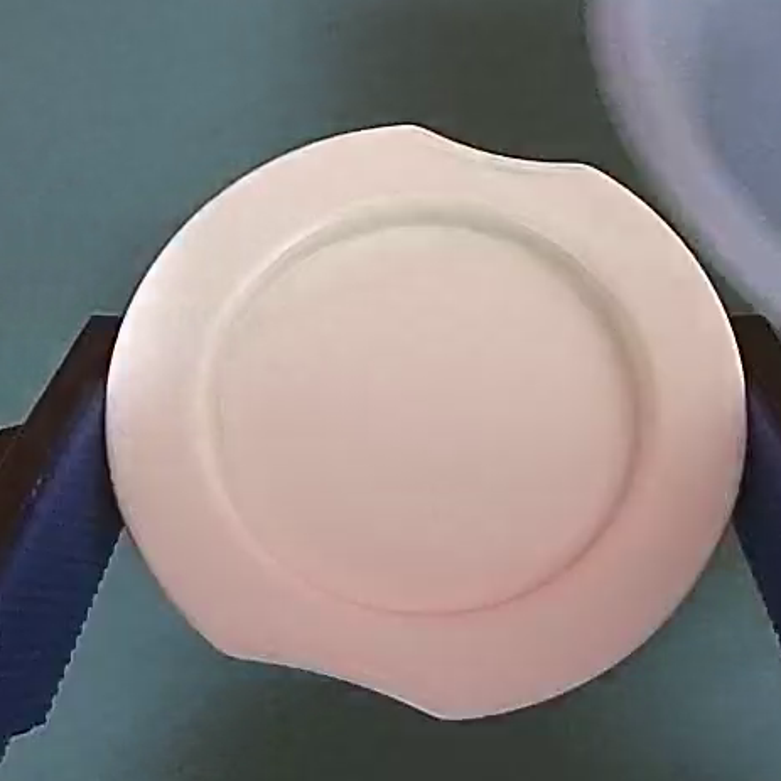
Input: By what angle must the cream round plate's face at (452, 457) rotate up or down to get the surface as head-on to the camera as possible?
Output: turn it 10 degrees down
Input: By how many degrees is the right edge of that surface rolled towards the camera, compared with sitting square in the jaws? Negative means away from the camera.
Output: -1
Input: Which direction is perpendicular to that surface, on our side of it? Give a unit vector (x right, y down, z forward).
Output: (-0.02, -0.23, -0.97)
